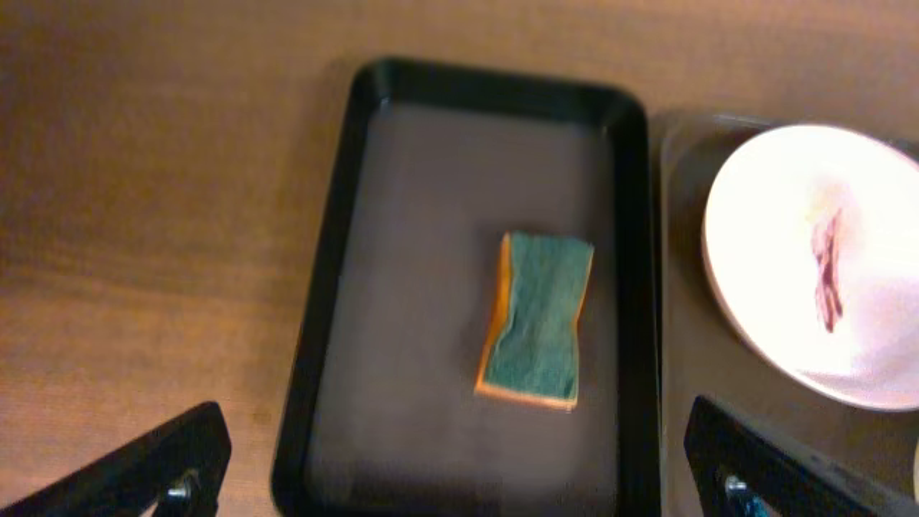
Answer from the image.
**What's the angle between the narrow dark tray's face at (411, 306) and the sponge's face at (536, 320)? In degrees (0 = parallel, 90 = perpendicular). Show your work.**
Normal (right, down, forward): x=0.06, y=-0.32, z=-0.95
Other normal: x=0.07, y=-0.33, z=-0.94
Result: 1°

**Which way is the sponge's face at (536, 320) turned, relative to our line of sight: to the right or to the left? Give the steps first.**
Normal (right, down, forward): x=0.07, y=-0.33, z=-0.94
Result: to the right

